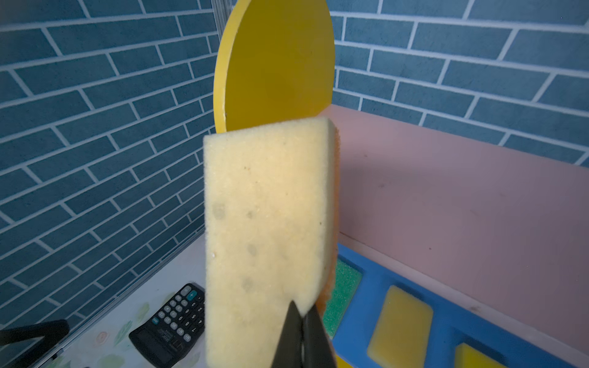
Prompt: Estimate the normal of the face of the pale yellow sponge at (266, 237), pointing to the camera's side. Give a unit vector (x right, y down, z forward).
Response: [-0.31, -0.09, -0.95]

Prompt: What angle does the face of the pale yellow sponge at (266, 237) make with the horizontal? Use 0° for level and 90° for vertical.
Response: 46°.

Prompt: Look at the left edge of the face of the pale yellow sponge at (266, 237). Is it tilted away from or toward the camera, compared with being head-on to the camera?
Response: Away from the camera.

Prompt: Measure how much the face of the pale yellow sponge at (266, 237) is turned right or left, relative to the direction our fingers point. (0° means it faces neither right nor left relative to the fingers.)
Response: Left by 20°.

